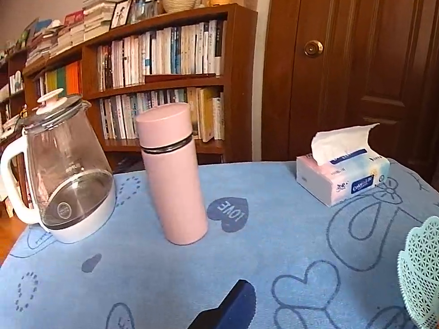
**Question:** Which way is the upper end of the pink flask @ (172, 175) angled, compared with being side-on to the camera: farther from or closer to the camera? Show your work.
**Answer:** Ends: upper (162, 105); lower (188, 243)
Axis, lower to upper (right, down, forward): [-0.10, -0.89, -0.44]
Result: Closer to the camera

